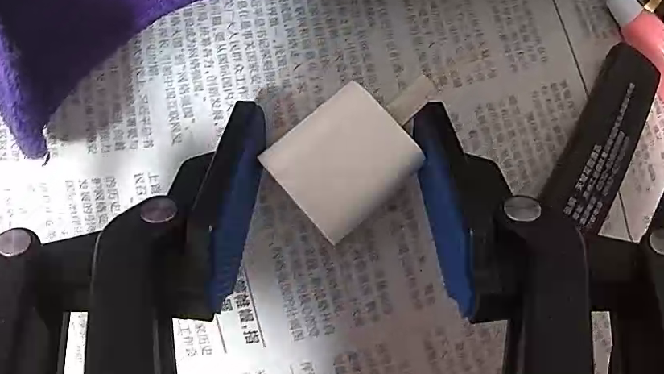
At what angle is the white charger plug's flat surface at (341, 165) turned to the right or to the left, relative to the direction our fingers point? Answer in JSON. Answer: {"direction": "right", "degrees": 2}
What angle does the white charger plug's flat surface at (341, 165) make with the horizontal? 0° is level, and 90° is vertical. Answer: 5°
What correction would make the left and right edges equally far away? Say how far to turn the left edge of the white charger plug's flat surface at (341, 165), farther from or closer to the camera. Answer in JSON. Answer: {"turn": "farther", "degrees": 3}
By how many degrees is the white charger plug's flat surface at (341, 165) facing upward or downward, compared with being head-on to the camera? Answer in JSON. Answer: {"direction": "up", "degrees": 7}
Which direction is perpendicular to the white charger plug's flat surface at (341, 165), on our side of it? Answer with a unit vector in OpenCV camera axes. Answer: [0.03, -0.07, -1.00]
